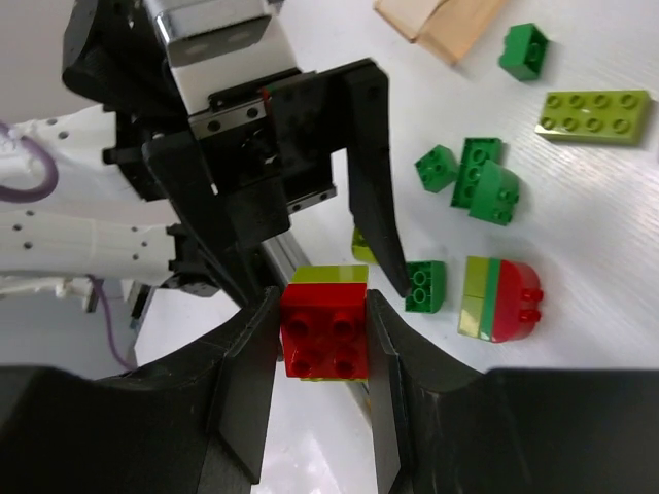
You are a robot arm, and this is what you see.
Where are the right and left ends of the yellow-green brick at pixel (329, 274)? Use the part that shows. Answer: (368, 274) and (290, 274)
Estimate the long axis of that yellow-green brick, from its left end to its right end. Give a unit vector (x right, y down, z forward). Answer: [1.00, 0.00, -0.05]
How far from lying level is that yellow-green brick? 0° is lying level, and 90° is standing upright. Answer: 46°
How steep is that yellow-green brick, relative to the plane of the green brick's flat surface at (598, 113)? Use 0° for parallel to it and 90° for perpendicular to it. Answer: 46°
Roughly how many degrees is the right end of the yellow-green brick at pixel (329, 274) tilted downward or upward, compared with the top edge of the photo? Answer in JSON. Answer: {"direction": "none", "degrees": 0}
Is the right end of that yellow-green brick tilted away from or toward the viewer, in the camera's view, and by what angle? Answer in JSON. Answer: {"direction": "toward", "degrees": 3}
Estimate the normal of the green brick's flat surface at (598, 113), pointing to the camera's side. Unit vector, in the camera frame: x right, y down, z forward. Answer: [-0.75, -0.10, -0.65]
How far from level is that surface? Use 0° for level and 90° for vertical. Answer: 0°
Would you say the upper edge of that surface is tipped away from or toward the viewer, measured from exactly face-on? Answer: Away
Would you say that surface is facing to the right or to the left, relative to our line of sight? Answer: Left
